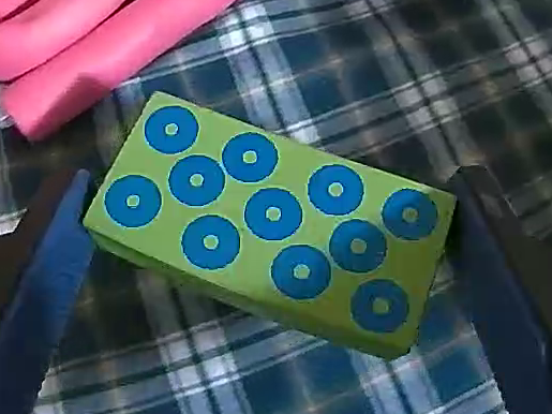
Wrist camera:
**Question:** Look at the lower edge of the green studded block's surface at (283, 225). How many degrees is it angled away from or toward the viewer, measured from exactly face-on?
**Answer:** Toward the viewer by 17 degrees

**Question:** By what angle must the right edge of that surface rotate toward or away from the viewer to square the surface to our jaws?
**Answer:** 0 degrees

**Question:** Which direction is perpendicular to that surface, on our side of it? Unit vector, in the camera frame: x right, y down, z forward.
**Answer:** [0.02, -0.32, -0.95]

